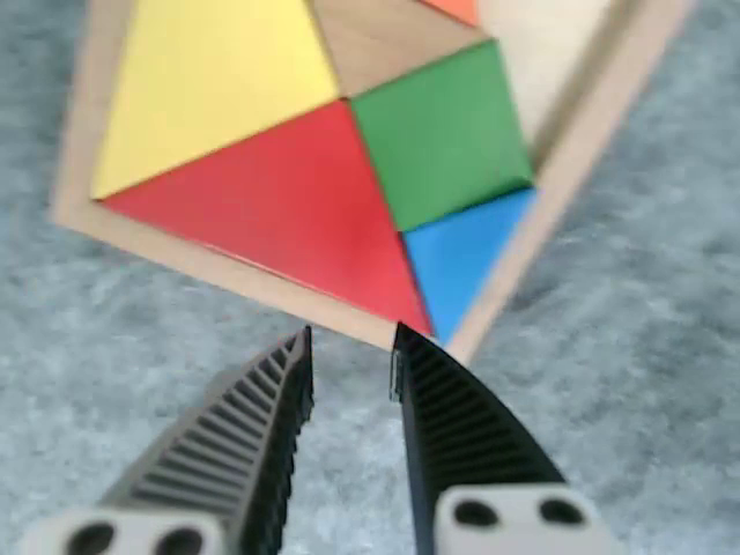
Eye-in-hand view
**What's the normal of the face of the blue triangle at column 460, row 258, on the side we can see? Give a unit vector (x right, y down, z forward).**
(0.04, 0.46, -0.89)

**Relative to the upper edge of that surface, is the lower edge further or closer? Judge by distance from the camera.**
further

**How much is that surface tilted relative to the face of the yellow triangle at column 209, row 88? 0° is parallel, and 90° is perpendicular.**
5°

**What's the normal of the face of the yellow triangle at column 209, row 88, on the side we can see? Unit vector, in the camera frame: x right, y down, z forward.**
(0.01, 0.38, -0.92)

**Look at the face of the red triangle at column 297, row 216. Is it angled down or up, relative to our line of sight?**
down

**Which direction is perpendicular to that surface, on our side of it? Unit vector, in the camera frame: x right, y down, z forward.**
(0.04, 0.46, -0.89)

